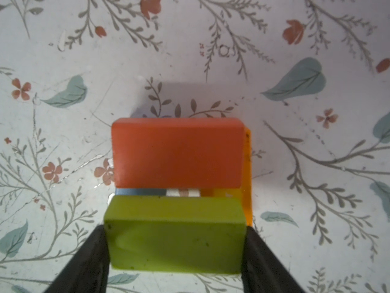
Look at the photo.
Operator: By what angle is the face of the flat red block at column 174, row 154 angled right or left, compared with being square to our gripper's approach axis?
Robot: 2 degrees left
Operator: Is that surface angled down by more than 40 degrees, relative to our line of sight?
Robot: no
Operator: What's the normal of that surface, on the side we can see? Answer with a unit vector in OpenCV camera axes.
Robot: [0.07, 0.30, -0.95]
